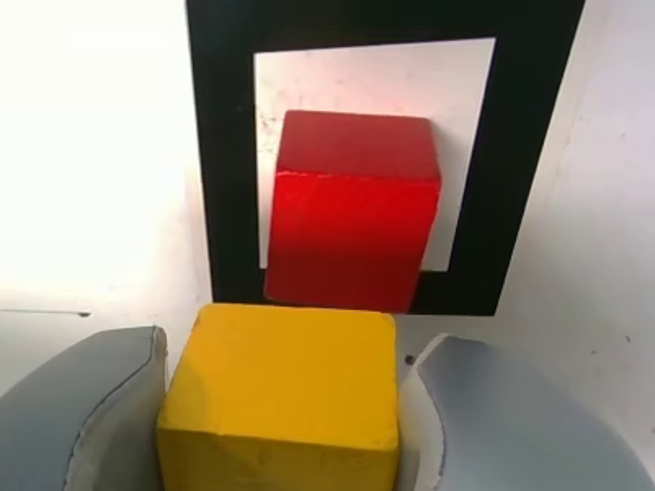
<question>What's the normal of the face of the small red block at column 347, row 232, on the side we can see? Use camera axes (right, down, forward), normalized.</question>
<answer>(-0.02, 0.51, -0.86)</answer>
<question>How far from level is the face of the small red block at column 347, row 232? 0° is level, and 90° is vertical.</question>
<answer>1 degree</answer>
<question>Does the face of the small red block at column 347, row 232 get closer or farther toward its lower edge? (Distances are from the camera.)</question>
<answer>farther</answer>
